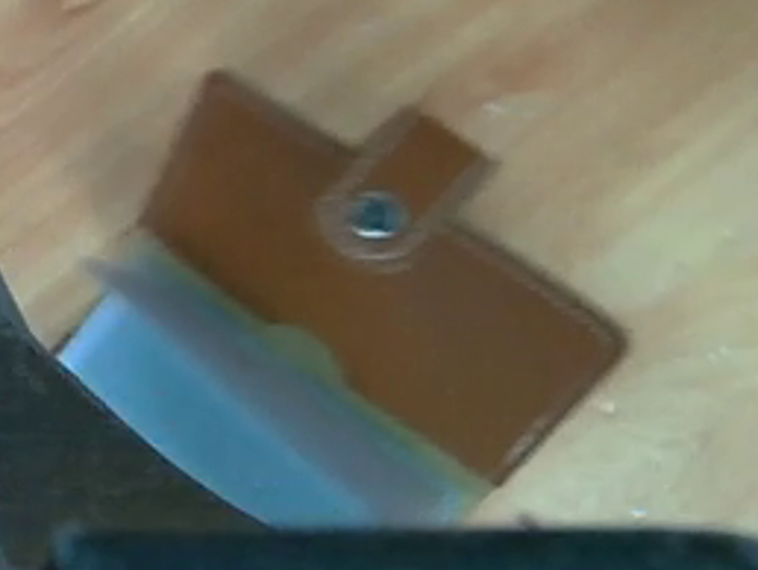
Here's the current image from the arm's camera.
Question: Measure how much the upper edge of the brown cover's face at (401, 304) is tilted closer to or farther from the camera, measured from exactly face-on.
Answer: 28° closer to the camera

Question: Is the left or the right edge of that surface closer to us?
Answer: the right edge

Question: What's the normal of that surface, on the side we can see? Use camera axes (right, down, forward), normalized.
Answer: x=-0.43, y=0.42, z=-0.80

